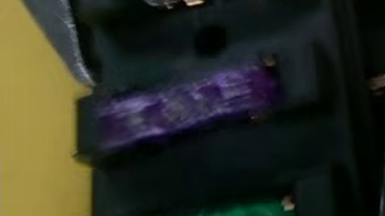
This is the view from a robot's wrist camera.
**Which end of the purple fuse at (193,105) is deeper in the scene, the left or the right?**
Left

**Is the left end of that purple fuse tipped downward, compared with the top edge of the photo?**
Yes

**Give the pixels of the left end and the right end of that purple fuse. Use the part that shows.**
(97,132) and (278,81)

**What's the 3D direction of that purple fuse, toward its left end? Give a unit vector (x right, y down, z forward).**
[-0.85, 0.21, 0.48]

